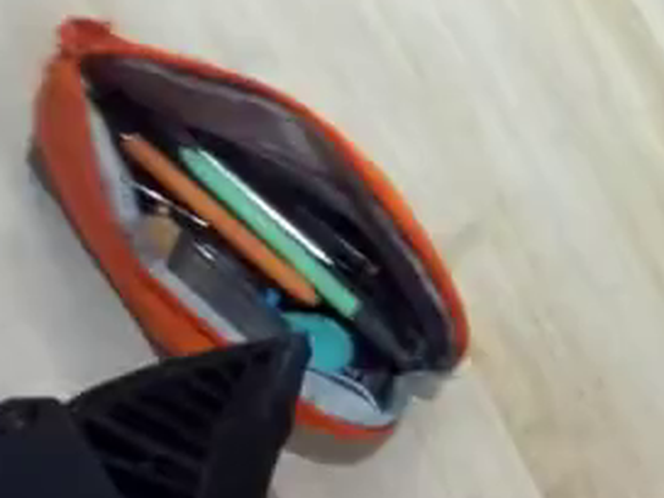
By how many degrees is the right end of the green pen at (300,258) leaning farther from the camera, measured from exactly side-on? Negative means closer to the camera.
-9
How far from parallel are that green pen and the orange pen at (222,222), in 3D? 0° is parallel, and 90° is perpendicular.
5 deg
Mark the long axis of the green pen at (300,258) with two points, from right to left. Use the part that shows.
(410,363) and (184,147)
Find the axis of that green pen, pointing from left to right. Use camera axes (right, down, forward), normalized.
[0.71, 0.69, -0.14]
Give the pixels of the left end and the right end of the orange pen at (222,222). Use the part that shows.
(122,135) and (316,303)
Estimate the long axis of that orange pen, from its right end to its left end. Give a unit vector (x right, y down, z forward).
[-0.74, -0.67, 0.05]
